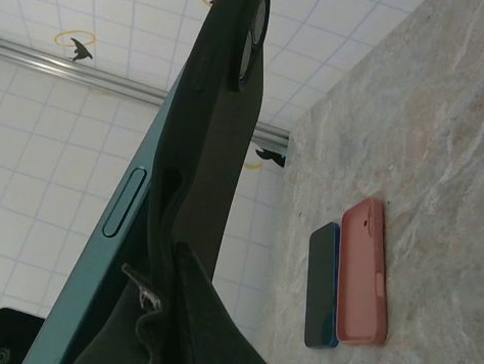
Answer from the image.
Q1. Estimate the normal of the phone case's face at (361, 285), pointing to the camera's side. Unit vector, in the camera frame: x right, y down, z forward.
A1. x=-0.93, y=-0.29, z=-0.21

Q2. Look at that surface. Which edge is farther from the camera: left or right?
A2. left

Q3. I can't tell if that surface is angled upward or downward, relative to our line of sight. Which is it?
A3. up

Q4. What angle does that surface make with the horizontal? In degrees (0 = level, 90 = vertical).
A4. 1 deg

